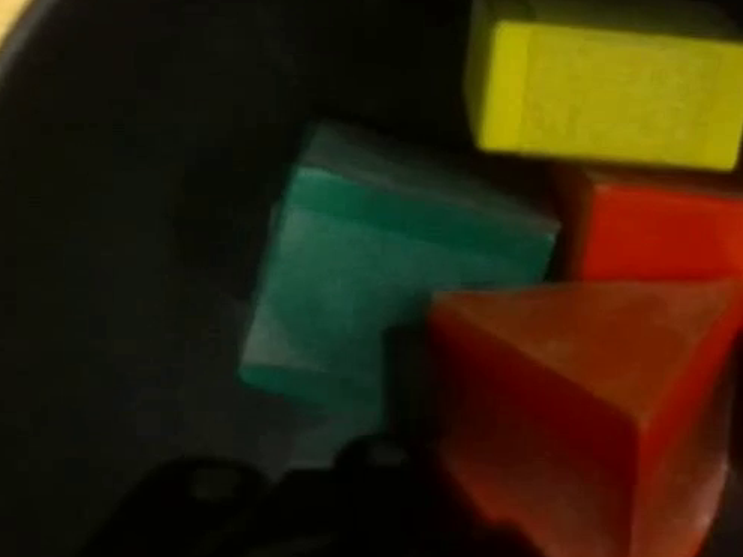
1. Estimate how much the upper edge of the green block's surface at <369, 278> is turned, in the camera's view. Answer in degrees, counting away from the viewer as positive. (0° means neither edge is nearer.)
-22
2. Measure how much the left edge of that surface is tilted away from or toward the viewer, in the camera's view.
2 deg toward the viewer.
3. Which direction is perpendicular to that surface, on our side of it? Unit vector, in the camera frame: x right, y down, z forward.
[0.03, 0.37, -0.93]
